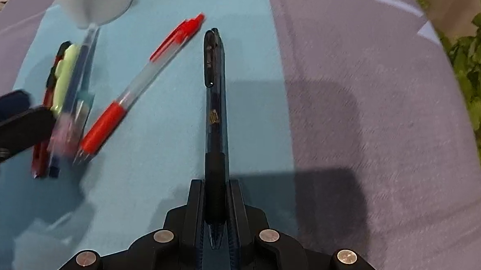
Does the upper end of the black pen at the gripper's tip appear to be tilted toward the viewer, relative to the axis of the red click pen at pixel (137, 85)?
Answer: no
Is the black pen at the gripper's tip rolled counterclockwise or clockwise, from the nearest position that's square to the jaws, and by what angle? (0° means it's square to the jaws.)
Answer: 0 degrees
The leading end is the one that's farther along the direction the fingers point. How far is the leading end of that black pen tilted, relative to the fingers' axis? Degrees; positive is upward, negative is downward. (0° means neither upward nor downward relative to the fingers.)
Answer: 49
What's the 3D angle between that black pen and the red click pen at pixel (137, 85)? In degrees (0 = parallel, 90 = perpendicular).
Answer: 34 degrees
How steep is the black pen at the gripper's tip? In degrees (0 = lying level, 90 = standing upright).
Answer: 2 degrees
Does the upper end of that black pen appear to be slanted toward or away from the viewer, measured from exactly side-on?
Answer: away
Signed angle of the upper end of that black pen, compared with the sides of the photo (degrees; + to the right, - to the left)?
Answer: 0
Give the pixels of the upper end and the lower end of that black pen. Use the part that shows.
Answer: (214, 28) and (216, 248)
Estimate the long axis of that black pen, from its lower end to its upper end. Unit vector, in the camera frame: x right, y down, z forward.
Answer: (-0.05, -0.92, 0.39)
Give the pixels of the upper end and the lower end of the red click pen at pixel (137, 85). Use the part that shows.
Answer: (202, 13) and (79, 162)
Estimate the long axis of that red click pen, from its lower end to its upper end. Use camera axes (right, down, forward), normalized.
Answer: (0.52, -0.80, 0.30)
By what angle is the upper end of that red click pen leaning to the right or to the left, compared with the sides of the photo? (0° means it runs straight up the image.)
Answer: 40 degrees right
